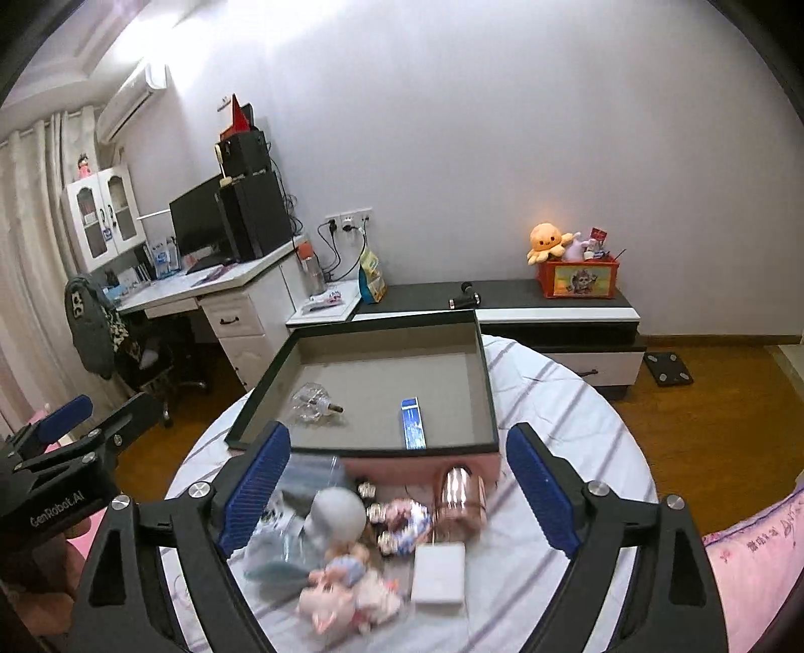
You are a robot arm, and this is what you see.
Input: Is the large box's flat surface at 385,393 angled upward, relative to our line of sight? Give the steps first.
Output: Normal (right, down, forward): [-0.17, -0.85, -0.50]
Result: Yep
